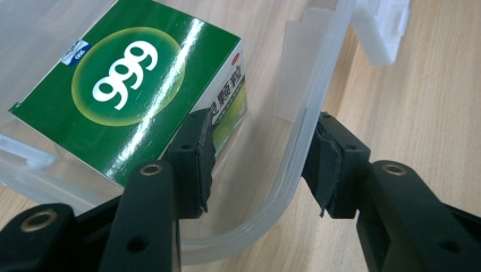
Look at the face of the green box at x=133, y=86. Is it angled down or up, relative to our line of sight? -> up
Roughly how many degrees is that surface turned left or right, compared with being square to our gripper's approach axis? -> left by 4 degrees
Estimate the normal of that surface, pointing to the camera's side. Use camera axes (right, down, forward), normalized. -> x=-0.06, y=-0.32, z=-0.94
